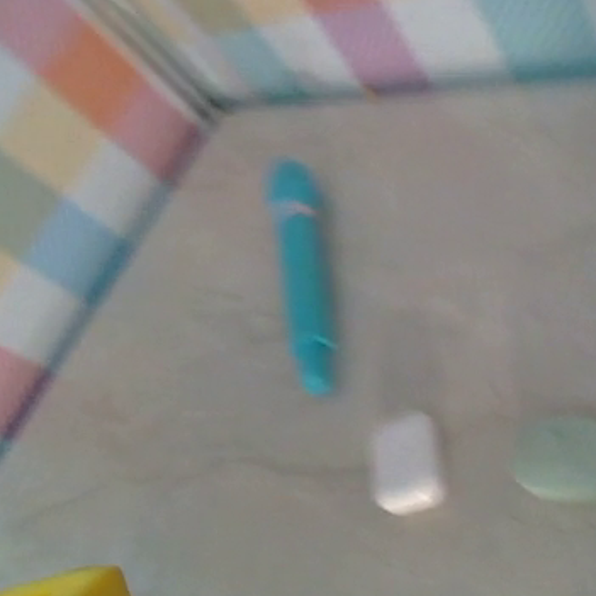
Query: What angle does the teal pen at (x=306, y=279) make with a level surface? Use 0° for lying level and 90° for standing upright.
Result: 4°.
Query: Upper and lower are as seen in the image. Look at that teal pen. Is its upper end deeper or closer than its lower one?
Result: Deeper.
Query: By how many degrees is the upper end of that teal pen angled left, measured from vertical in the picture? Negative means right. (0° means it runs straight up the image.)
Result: 7
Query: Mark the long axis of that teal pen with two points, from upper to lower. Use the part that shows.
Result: (x=291, y=159) and (x=321, y=395)
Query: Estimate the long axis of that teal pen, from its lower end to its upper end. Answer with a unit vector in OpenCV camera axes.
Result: [-0.09, -0.78, 0.63]
